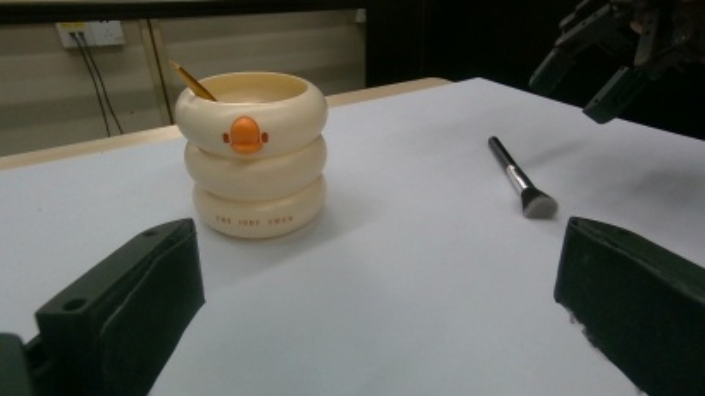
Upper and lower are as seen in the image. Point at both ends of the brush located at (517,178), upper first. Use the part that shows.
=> (489,137) and (547,220)
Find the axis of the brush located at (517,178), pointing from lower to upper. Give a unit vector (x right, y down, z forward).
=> [0.06, -0.50, 0.86]
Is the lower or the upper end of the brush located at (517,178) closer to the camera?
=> lower
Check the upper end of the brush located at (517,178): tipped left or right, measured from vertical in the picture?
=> left
